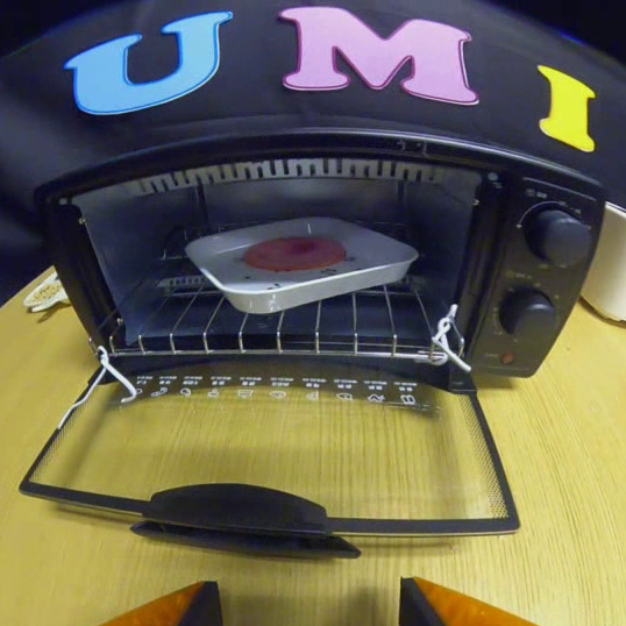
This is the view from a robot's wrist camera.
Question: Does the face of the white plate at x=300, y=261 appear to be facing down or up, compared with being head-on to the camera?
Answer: Up.

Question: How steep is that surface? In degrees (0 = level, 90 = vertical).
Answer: 6°.

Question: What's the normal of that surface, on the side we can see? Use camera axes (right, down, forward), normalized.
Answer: [0.00, -0.79, -0.62]

